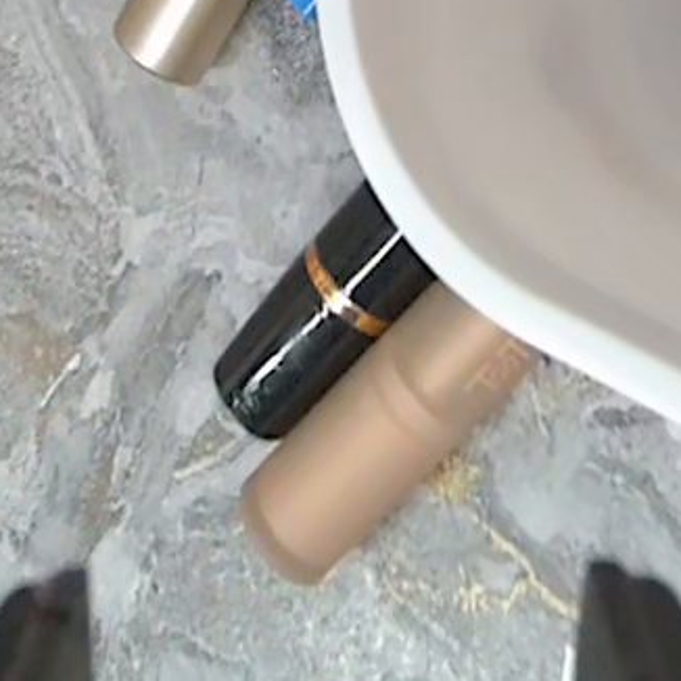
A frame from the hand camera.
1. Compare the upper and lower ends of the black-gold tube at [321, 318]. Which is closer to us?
the upper end
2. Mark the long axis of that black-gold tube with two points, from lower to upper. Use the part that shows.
[234, 421] and [405, 218]
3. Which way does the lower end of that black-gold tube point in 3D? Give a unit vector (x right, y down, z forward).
x=-0.62, y=0.66, z=0.42
